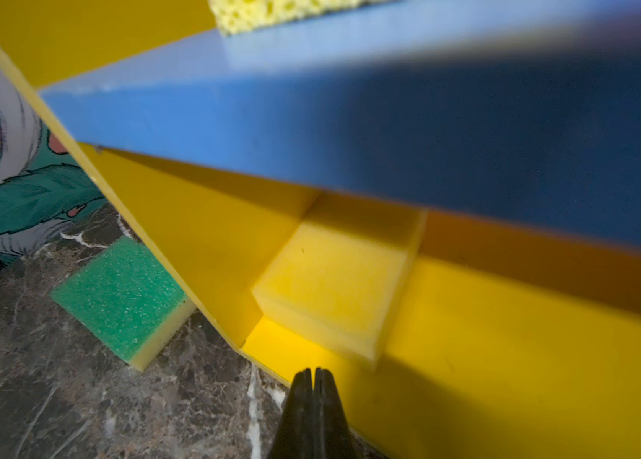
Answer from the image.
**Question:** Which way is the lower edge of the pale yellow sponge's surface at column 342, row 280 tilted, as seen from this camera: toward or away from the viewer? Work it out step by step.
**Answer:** Normal (right, down, forward): [-0.16, -0.72, -0.68]
Result: toward

